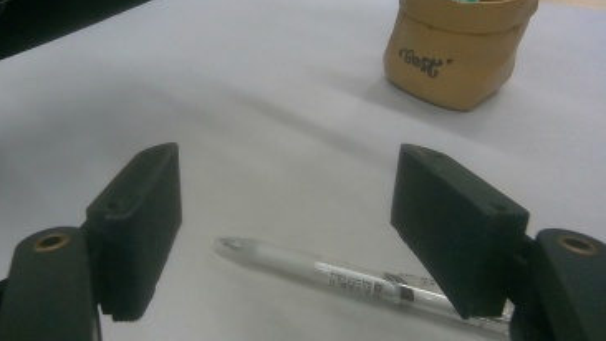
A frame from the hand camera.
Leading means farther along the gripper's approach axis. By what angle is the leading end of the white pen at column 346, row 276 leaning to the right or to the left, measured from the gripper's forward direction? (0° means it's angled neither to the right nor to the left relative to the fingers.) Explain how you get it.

Ends: left column 216, row 240; right column 511, row 323
Axis, right to left (right, down, forward): [-0.96, -0.17, 0.24]
Fingers: [-0.13, -0.38, 0.92]
Result: To the left by 66°

